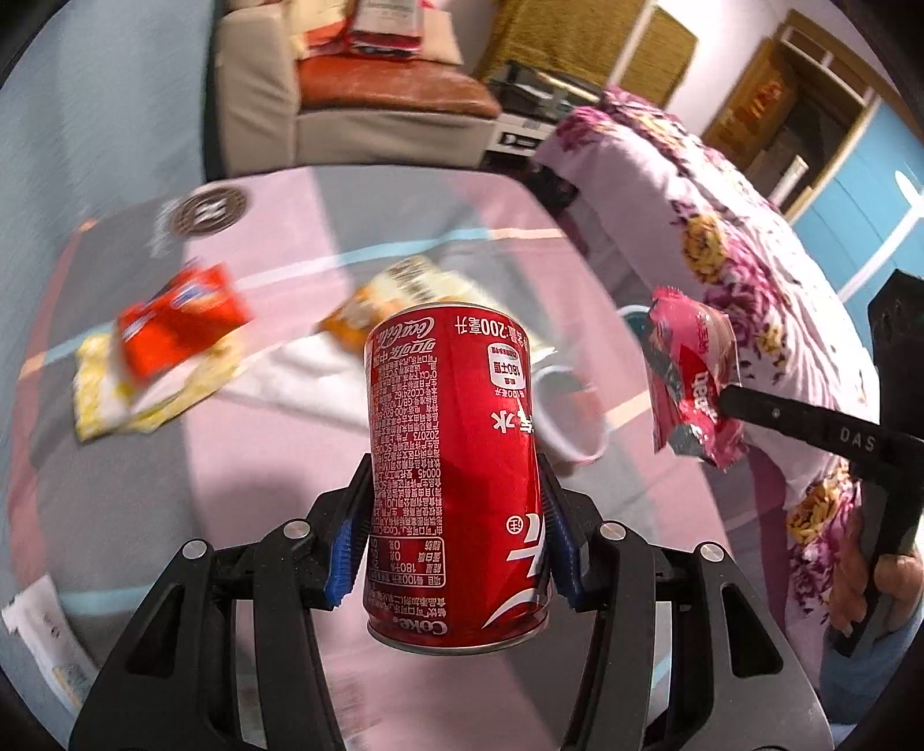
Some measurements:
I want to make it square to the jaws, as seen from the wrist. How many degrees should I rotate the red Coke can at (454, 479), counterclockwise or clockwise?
turn it 4° clockwise
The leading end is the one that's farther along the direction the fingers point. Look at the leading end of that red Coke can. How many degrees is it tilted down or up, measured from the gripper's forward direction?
55° up
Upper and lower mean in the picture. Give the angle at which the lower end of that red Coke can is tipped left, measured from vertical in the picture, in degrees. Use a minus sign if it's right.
-3
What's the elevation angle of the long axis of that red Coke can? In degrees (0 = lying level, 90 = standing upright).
8°
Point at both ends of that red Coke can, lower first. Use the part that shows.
(465, 653) and (444, 303)
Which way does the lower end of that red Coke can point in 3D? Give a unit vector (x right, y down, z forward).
(0.07, 0.94, -0.33)
